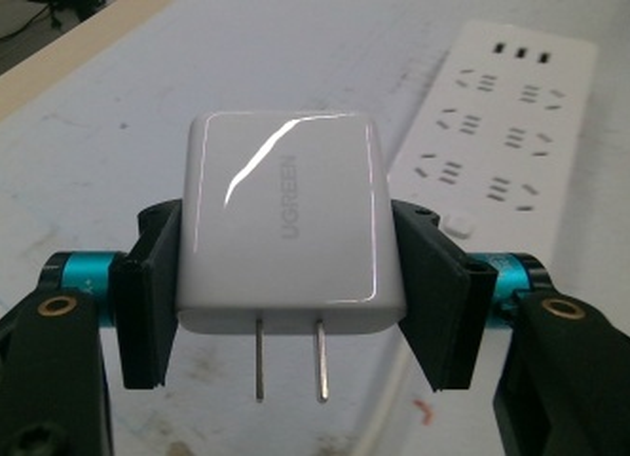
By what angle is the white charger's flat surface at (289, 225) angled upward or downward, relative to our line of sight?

26° upward

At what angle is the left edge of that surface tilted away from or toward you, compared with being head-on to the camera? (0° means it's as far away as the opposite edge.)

3° toward me

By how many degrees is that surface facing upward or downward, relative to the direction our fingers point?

44° upward

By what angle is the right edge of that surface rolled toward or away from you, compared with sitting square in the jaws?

3° toward me

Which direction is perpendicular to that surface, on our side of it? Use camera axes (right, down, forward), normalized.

(0.10, -0.44, -0.89)

